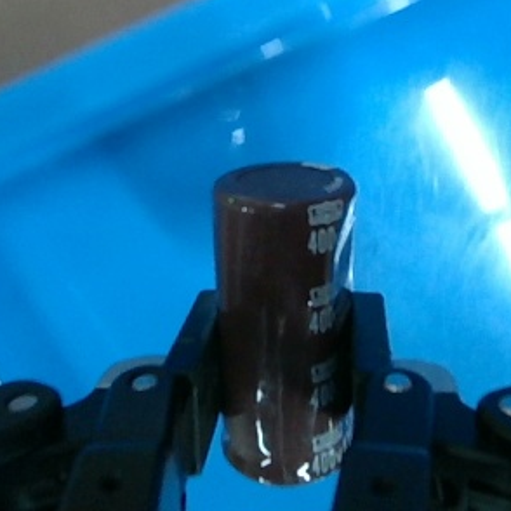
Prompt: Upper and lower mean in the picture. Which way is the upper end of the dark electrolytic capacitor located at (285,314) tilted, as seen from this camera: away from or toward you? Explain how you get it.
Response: Ends: upper (282,164); lower (288,484)
Axis, lower to upper (right, down, forward): x=-0.04, y=-0.91, z=-0.40
Result: toward me

